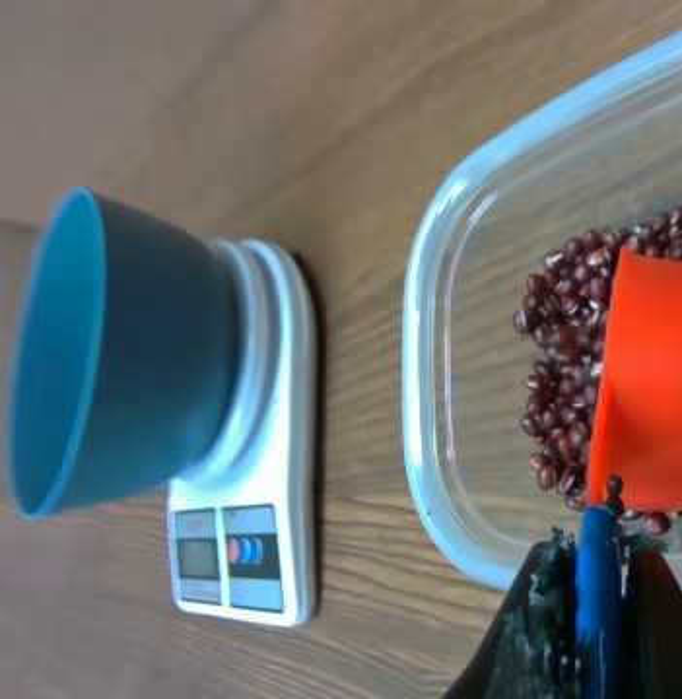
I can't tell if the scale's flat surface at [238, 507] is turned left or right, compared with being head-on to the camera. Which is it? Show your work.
Normal (right, down, forward): (-0.86, -0.01, -0.51)
Result: left
